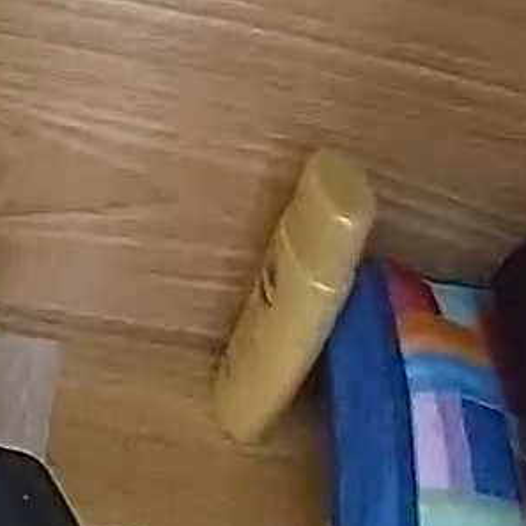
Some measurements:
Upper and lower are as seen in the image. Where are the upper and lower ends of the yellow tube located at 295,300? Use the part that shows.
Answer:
352,159 and 230,438
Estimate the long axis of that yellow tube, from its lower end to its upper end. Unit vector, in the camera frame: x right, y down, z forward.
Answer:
[0.31, -0.77, -0.56]
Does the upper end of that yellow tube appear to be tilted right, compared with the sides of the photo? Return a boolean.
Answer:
true
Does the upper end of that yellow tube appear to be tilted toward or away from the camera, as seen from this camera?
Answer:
toward
